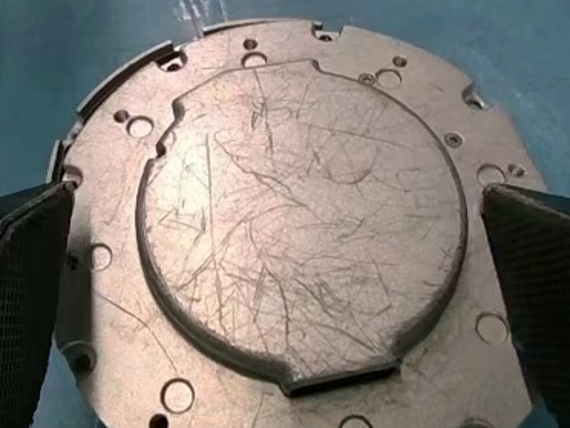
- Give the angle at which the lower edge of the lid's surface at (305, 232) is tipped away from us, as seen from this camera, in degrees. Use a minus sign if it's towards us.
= -25
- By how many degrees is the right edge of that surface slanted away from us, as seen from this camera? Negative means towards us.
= 5
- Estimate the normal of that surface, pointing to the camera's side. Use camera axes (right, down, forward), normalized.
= [0.05, -0.45, -0.89]
